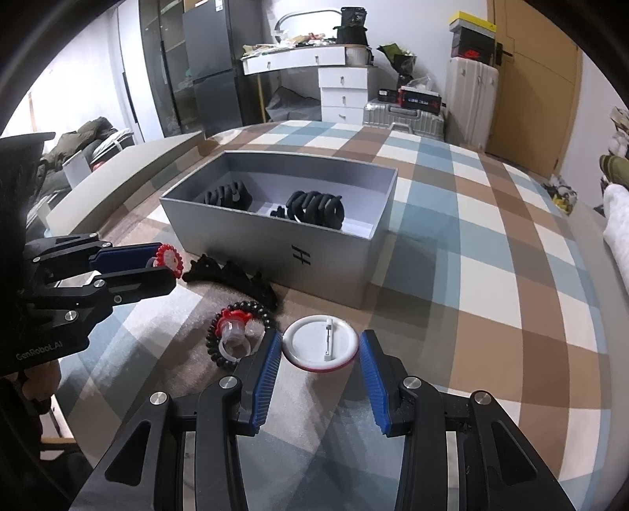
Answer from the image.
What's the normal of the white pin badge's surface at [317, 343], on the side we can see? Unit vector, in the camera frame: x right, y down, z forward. x=0.00, y=-0.75, z=-0.66
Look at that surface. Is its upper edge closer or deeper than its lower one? Deeper.
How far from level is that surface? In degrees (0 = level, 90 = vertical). 5°.
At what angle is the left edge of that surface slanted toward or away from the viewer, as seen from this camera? 0°.
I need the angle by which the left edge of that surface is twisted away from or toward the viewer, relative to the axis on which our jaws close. Toward by 1°.
